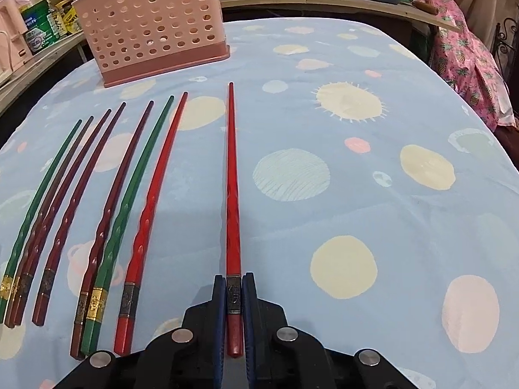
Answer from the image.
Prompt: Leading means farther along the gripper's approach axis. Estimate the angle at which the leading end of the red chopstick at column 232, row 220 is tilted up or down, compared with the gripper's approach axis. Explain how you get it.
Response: Ends: upper column 230, row 82; lower column 235, row 357
Axis, lower to upper (right, down, forward): x=-0.08, y=-0.74, z=0.67
Fingers: x=-0.09, y=-0.17, z=0.98
Result: 38° up

